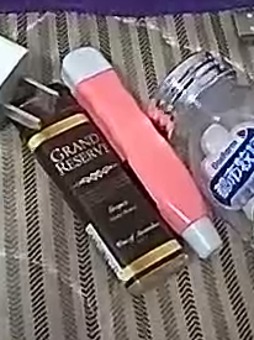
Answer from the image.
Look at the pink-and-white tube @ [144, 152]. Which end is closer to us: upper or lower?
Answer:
The lower end
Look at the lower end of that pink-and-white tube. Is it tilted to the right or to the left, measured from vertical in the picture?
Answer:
To the right
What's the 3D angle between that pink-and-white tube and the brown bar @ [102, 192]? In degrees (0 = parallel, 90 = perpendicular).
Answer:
3 degrees
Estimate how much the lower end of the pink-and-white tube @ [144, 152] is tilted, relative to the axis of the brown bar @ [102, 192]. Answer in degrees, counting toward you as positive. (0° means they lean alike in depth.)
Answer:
-1
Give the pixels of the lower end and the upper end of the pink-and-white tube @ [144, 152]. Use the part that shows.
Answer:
[215, 253] and [73, 50]
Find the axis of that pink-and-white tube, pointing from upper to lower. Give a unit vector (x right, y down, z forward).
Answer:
x=0.54, y=0.79, z=-0.30
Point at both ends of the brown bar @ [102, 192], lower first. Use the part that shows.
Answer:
[161, 272] and [43, 111]
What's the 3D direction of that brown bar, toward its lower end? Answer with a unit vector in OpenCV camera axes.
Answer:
x=0.57, y=0.76, z=-0.32
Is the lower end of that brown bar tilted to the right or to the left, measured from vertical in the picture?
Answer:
To the right
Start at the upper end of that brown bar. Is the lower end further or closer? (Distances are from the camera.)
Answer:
Closer
